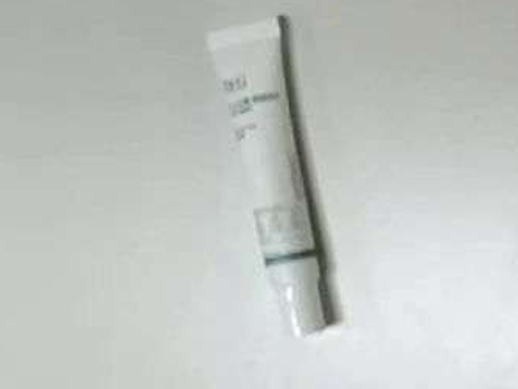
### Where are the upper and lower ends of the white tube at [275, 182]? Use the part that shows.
[238, 24] and [309, 334]

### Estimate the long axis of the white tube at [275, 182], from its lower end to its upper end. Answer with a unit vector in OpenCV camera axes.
x=-0.21, y=-0.97, z=0.12

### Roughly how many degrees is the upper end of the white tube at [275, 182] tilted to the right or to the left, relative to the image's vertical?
To the left by 13°

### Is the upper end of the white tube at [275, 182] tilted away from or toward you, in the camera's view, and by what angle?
Away from me by 8°

